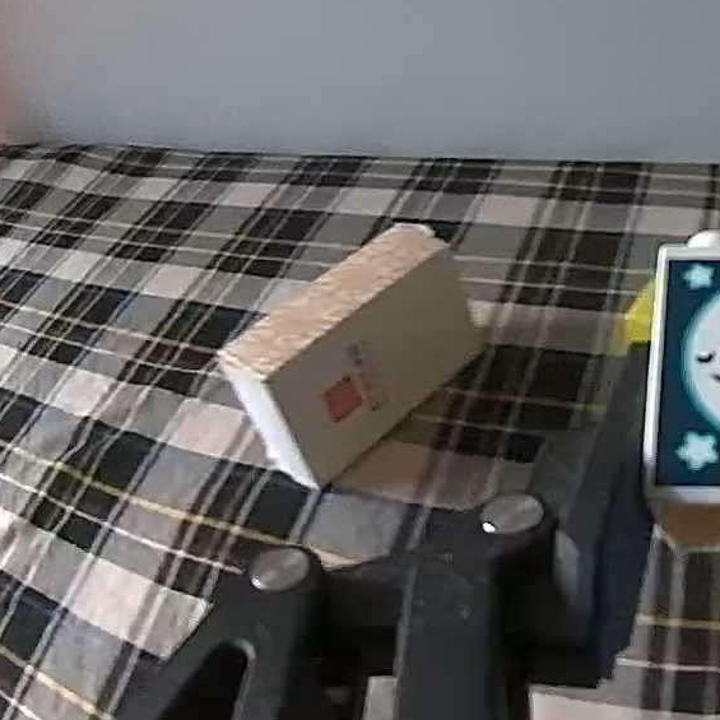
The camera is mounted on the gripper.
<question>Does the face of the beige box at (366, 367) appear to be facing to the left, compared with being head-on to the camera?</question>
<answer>no</answer>
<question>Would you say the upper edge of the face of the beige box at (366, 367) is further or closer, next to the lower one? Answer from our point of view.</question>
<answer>closer</answer>
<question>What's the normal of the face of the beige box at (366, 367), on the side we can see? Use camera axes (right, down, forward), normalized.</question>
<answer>[0.60, 0.23, -0.77]</answer>
